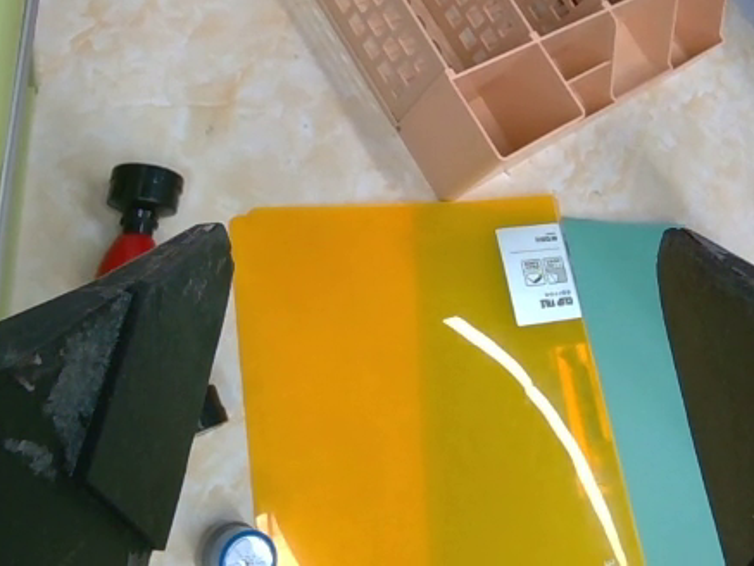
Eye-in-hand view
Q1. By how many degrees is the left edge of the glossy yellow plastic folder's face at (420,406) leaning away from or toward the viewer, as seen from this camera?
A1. Toward by 21 degrees

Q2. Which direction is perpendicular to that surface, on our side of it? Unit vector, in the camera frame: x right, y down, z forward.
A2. (0.30, -0.22, -0.93)

